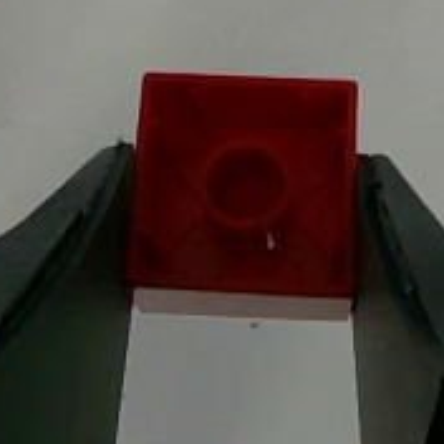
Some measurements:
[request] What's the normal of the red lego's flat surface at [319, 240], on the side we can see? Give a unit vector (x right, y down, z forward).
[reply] [-0.08, -0.21, -0.98]
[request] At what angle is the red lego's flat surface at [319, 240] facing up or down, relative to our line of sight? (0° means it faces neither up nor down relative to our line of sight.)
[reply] 11° up
